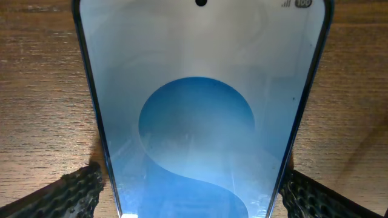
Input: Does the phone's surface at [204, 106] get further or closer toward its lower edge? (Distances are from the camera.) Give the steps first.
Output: Normal (right, down, forward): [-0.01, 0.44, -0.90]
Result: further
